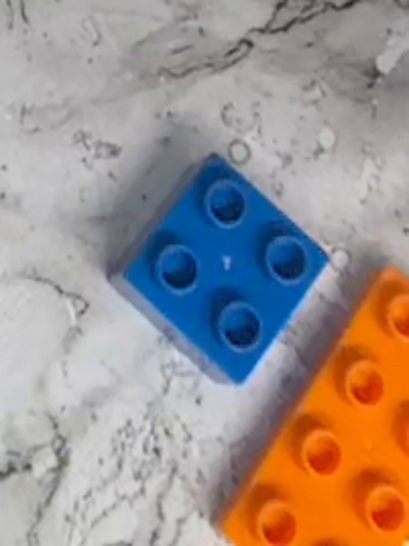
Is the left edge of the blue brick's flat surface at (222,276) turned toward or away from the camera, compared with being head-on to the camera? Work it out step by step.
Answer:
Normal (right, down, forward): (0.23, -0.04, -0.97)
Result: Toward
